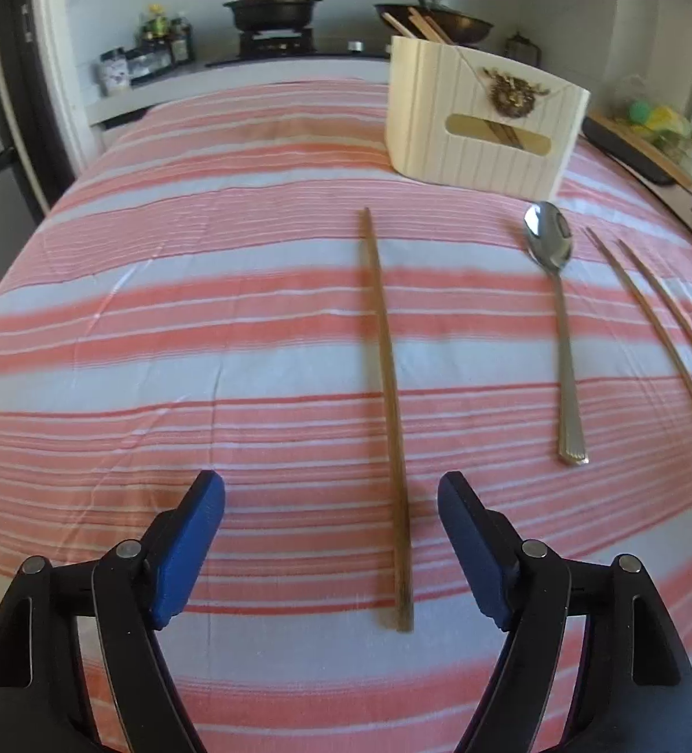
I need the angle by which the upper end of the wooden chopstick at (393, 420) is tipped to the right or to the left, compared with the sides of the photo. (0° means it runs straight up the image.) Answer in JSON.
{"direction": "left", "degrees": 5}
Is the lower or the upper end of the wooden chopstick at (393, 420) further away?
the upper end
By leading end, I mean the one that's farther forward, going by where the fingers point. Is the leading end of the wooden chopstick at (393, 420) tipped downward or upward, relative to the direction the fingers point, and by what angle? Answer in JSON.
{"direction": "up", "degrees": 42}
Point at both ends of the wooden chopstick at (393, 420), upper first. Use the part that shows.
(366, 208) and (404, 632)
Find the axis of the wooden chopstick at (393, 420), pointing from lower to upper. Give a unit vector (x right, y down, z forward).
(-0.02, -0.83, 0.56)
